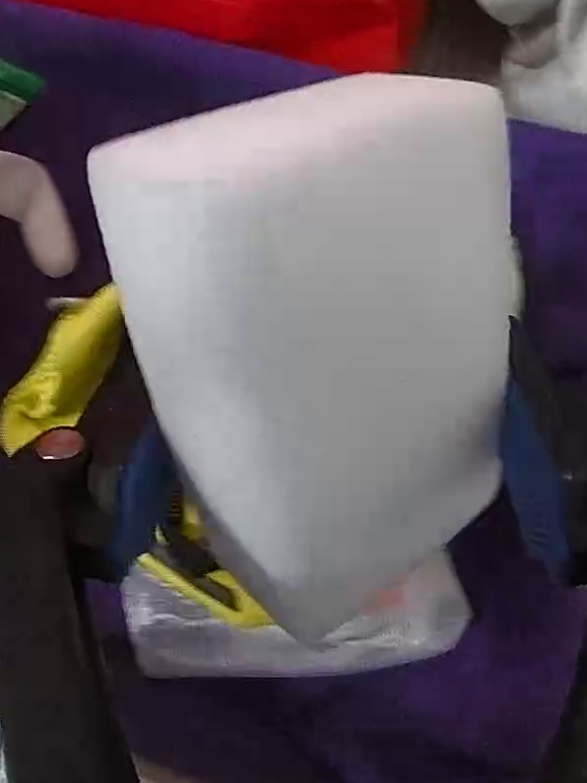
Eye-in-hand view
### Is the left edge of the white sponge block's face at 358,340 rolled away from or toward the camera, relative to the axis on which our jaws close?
Toward.

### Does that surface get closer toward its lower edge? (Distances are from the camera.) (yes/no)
No.

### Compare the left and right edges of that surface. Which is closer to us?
Left.

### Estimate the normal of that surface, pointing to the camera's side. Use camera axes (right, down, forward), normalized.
x=0.53, y=0.44, z=-0.72

